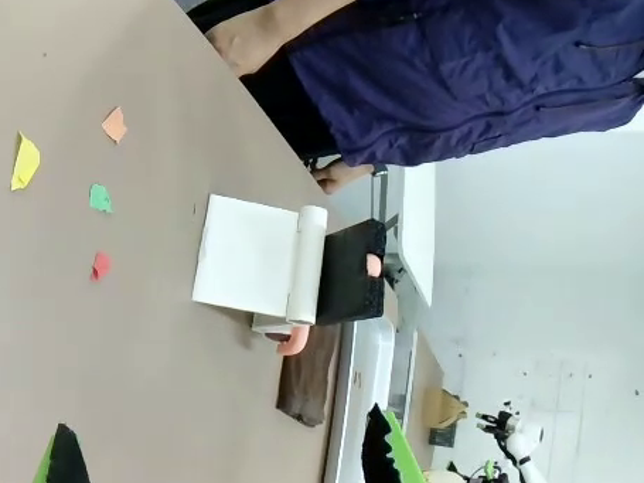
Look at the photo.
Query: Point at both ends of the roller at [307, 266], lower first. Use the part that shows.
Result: [299, 327] and [314, 205]
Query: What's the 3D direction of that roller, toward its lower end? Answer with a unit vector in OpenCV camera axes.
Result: [-0.11, 0.94, -0.33]
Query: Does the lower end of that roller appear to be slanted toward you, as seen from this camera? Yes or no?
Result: Yes.
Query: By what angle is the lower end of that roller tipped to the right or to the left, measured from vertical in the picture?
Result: 7 deg to the left.
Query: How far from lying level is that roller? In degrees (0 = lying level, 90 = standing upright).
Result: 0 deg.
